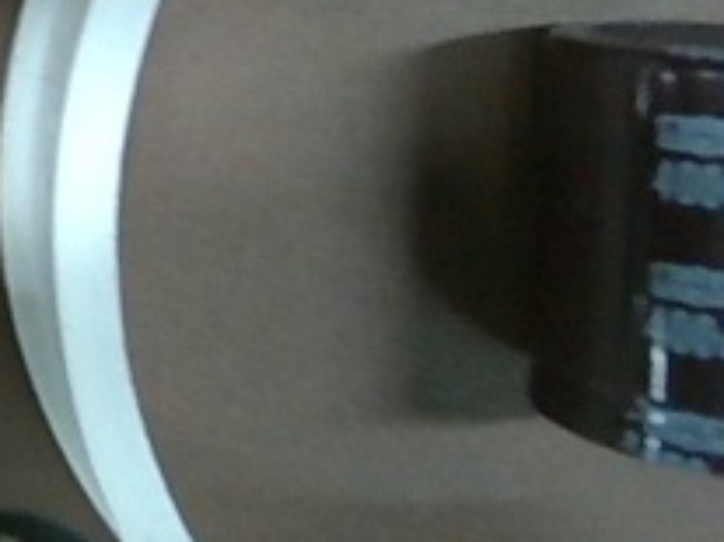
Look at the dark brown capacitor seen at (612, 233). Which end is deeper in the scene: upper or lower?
Lower.
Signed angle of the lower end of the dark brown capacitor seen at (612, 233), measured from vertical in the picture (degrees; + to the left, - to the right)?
-1
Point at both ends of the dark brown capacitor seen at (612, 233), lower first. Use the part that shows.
(617, 454) and (608, 22)
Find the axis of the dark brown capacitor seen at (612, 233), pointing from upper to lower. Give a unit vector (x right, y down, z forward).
x=-0.04, y=0.98, z=0.20
